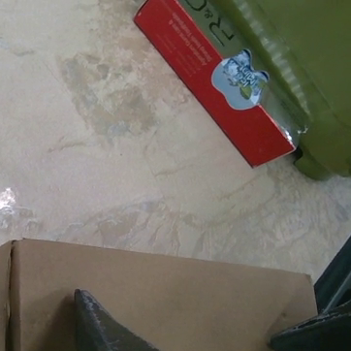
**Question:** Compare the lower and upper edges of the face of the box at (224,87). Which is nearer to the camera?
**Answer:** Upper

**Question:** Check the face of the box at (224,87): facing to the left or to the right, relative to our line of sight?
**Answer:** Left

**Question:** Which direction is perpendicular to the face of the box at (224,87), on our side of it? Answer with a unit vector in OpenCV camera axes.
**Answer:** (-0.37, 0.53, -0.76)

